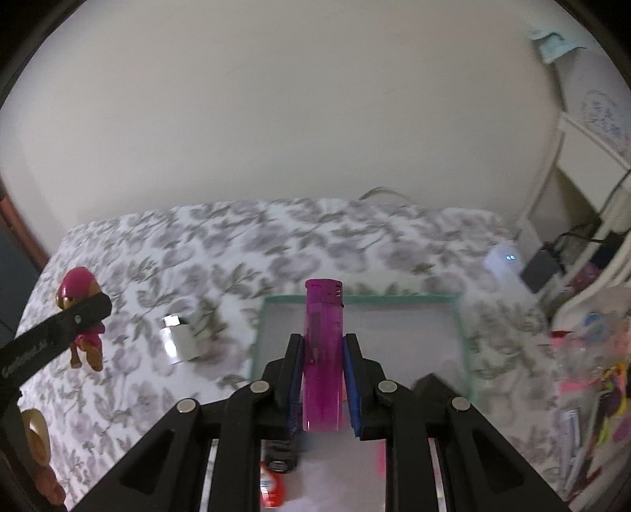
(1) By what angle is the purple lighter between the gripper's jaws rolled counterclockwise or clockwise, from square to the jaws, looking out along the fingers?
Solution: Clockwise by 1°.
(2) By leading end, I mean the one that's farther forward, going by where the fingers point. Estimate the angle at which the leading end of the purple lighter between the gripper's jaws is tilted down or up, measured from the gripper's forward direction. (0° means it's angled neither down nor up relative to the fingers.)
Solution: Up by 56°.
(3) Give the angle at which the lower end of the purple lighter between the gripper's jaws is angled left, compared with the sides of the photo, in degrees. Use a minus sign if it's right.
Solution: 1
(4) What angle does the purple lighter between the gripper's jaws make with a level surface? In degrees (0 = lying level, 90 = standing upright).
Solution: 17°.
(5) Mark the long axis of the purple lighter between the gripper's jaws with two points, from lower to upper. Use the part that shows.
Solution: (x=322, y=431) and (x=324, y=279)
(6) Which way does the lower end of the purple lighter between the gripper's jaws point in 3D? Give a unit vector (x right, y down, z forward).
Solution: (-0.03, 0.91, -0.41)
